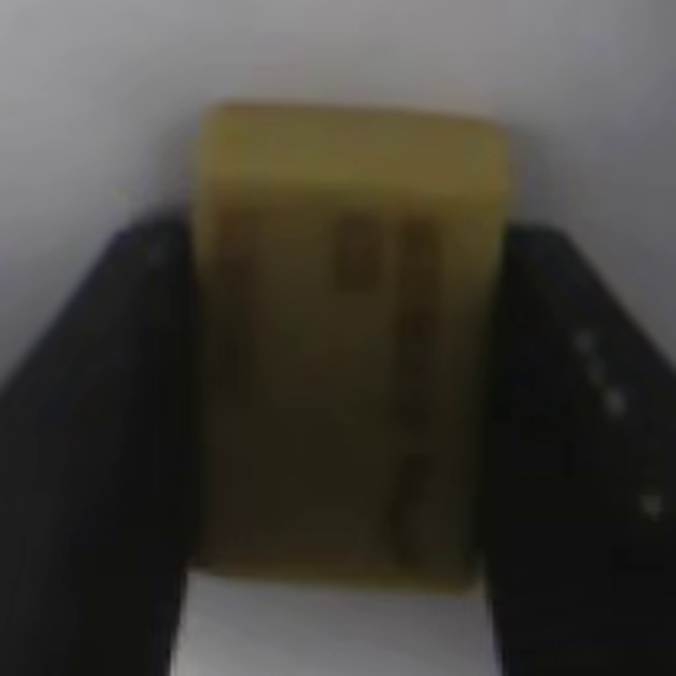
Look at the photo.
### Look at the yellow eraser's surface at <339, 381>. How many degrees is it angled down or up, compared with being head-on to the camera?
33° down

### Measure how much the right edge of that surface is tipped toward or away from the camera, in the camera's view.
3° toward

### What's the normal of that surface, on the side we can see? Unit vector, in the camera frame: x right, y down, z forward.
(-0.04, 0.52, -0.85)

